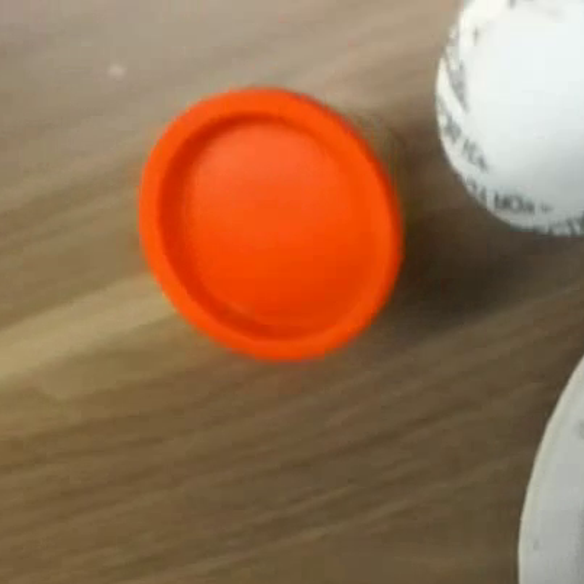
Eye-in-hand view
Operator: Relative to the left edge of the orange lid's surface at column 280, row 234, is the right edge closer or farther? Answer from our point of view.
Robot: Closer.
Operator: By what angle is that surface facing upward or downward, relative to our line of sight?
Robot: 12° down.
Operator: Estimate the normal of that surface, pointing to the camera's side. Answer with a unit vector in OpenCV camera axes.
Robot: (-0.40, 0.23, -0.89)
